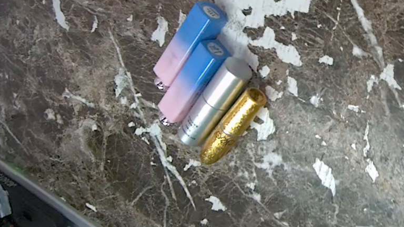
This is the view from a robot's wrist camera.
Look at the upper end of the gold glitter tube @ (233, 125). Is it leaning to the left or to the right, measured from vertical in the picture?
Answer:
Right
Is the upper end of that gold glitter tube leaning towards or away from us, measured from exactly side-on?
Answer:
Towards
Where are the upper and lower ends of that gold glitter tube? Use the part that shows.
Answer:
(259, 89) and (204, 164)
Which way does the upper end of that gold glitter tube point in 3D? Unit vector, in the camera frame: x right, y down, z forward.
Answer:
(0.44, -0.66, -0.60)
